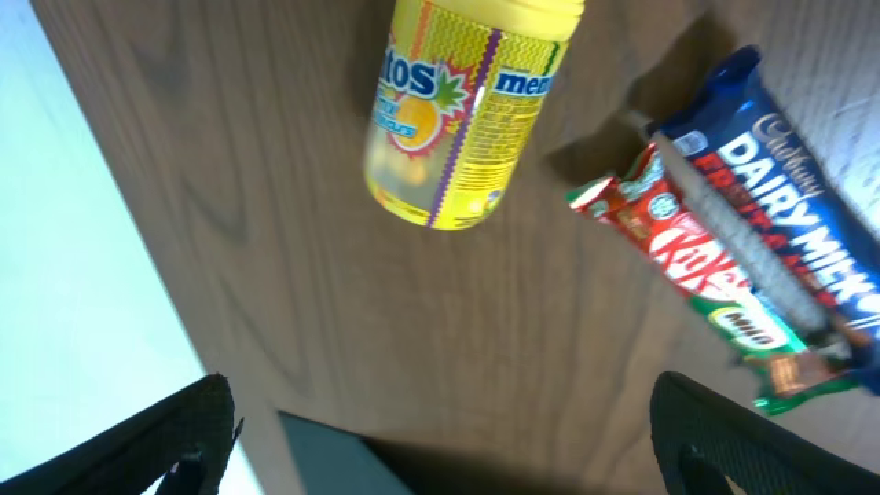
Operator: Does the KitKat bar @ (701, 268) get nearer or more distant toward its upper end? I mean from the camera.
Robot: Nearer
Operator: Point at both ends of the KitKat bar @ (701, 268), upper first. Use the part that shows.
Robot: (607, 162) and (819, 402)
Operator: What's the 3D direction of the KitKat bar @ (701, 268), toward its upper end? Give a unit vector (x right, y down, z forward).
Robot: x=-0.69, y=-0.71, z=-0.12
